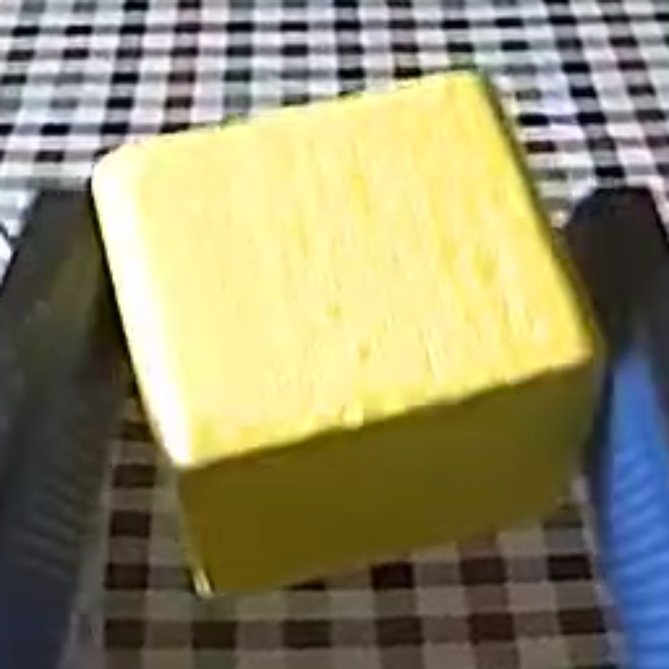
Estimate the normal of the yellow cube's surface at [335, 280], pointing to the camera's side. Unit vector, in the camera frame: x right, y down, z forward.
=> [-0.04, -0.43, -0.90]
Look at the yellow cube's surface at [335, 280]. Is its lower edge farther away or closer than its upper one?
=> Closer
